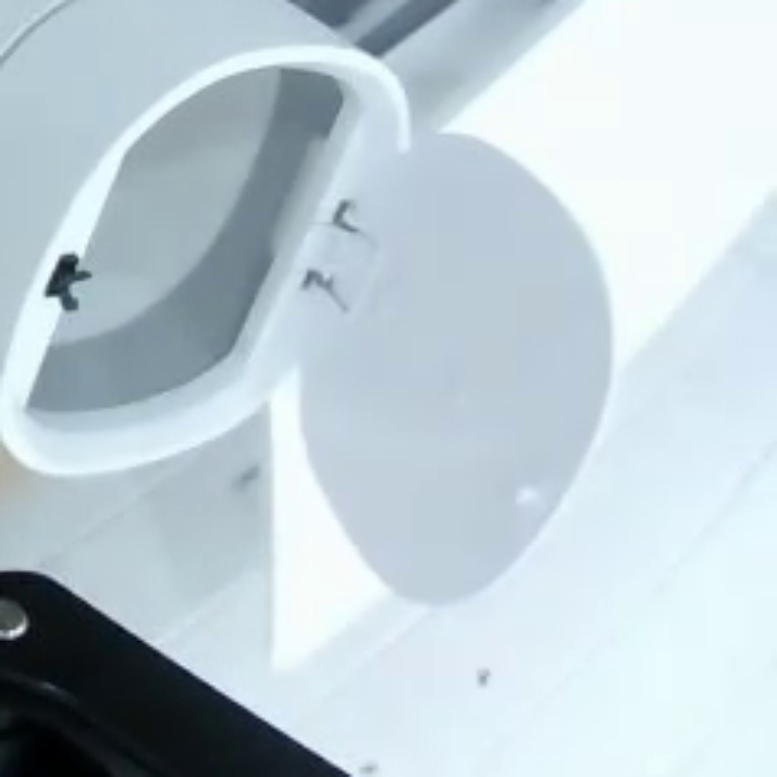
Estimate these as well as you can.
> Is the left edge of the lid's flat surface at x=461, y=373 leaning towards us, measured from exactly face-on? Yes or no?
no
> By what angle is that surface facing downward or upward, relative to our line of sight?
up by 4 degrees
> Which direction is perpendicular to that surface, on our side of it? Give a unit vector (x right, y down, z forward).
x=-0.73, y=-0.05, z=-0.68
